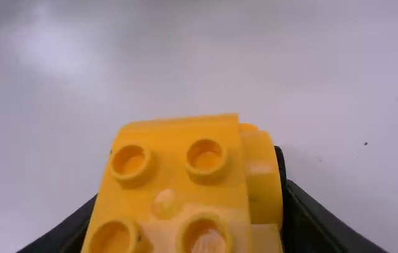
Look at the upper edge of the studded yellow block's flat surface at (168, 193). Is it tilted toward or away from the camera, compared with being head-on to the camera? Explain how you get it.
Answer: Normal (right, down, forward): x=-0.15, y=-0.51, z=-0.85
Result: Away from the camera
